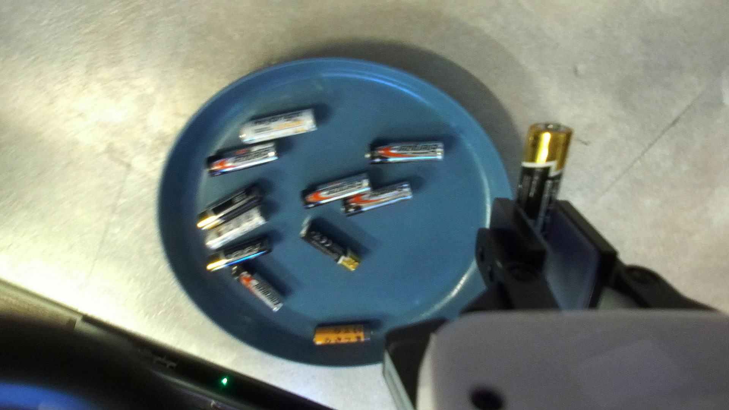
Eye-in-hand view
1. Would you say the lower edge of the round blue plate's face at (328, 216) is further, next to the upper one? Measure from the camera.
yes
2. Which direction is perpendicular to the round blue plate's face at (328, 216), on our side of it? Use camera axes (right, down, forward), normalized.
x=0.01, y=0.46, z=-0.89
